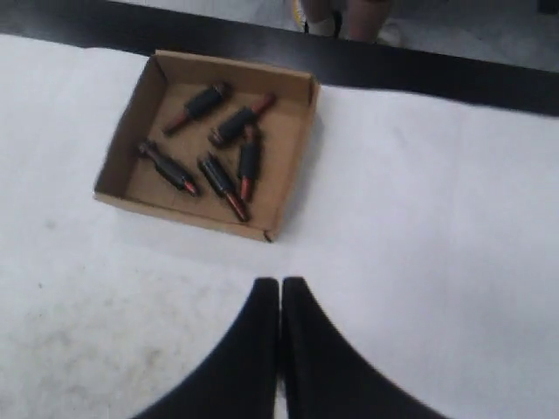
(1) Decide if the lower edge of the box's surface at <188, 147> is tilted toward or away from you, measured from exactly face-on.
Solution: toward
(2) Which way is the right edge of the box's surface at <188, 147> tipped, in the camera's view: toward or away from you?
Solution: toward
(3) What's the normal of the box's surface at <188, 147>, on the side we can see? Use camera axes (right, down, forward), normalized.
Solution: (-0.10, -0.29, -0.95)
